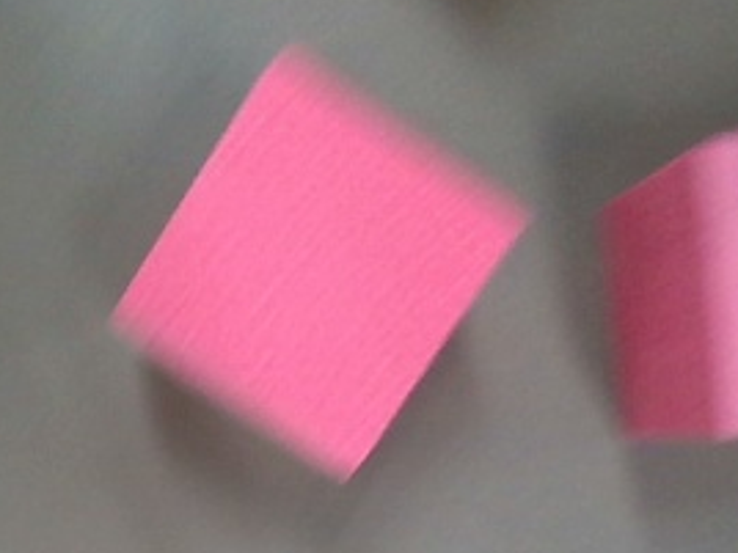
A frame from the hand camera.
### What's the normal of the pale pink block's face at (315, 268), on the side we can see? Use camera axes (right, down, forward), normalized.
(0.14, -0.14, -0.98)

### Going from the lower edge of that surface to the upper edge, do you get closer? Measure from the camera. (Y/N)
N

